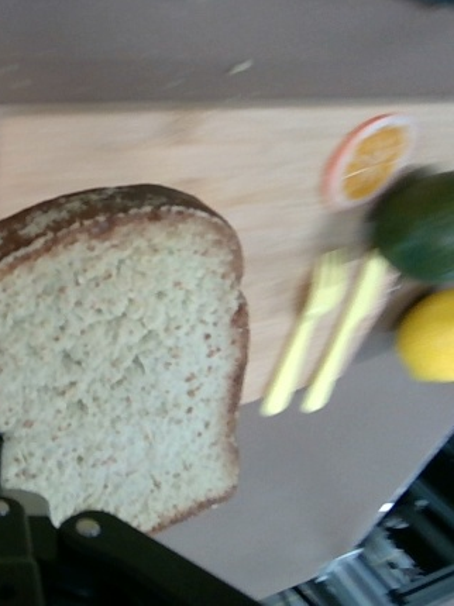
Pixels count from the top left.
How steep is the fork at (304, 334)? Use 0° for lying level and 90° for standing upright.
3 deg
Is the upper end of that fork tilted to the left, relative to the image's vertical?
nope
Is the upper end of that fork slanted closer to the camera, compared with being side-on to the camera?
yep
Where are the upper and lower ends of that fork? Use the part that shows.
(341, 249) and (268, 417)
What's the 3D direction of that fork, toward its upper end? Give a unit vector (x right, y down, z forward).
(0.21, -0.74, -0.64)
